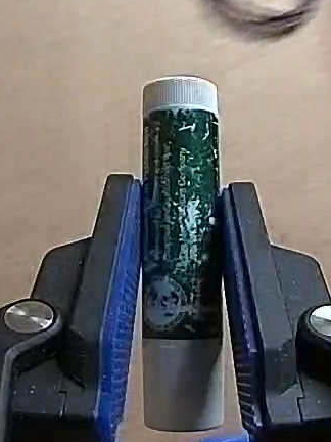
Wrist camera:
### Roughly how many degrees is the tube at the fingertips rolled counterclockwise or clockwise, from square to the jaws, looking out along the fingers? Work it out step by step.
Ends: upper 177,76; lower 185,432
Axis, lower to upper (right, down, forward): (-0.01, -1.00, 0.09)
Fingers: (0.01, -0.54, 0.84)
Result: CCW by 1°.

